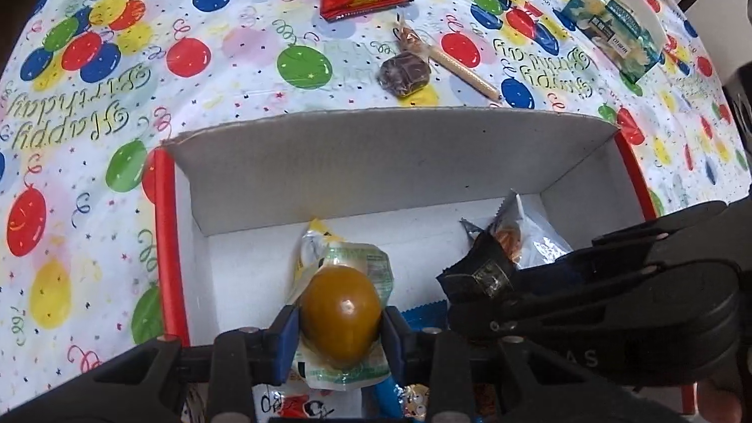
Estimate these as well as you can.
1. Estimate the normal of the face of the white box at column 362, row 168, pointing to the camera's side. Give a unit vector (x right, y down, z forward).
(0.25, 0.88, -0.39)
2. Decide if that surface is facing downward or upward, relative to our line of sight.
Down
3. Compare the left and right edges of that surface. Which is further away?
Right
